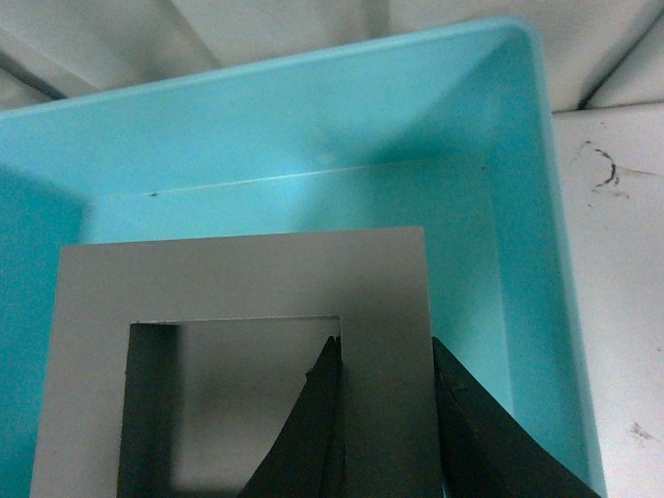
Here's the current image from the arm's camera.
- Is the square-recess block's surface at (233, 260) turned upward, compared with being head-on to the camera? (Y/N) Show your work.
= Normal (right, down, forward): [-0.08, -0.21, -0.97]
Result: Y
